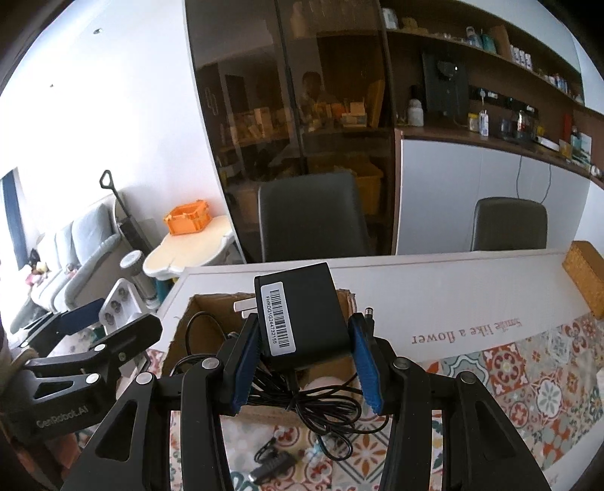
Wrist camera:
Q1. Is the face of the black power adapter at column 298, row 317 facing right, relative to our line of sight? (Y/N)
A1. N

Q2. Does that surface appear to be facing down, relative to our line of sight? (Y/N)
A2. N

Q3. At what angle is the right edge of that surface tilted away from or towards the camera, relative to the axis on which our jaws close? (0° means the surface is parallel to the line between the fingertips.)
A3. 7 degrees towards the camera

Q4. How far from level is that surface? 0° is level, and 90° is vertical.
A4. 15 degrees

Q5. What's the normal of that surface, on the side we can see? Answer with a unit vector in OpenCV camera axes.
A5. (-0.12, -0.65, -0.75)

